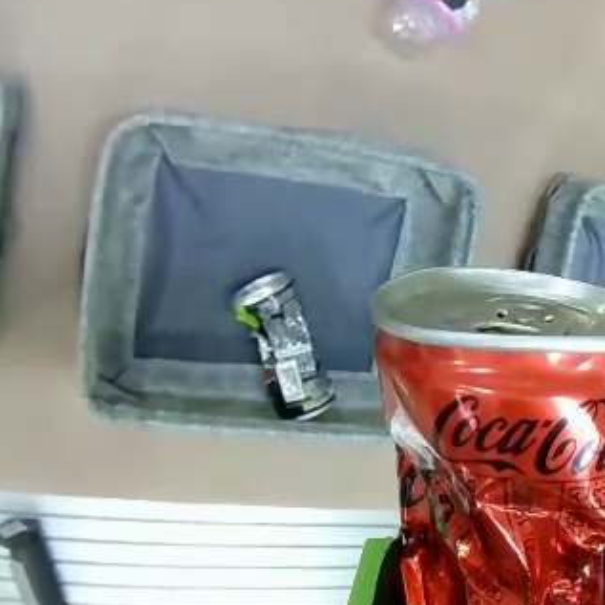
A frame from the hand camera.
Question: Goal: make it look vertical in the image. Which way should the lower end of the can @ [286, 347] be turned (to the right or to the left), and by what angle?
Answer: Turn it 19 degrees left.

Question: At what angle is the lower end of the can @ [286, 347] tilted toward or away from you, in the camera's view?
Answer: 15 degrees away.

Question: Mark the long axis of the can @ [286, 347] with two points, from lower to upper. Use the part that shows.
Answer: [310, 419] and [262, 276]

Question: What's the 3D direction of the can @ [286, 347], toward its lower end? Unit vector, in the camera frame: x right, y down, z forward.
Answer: (0.30, 0.93, 0.20)

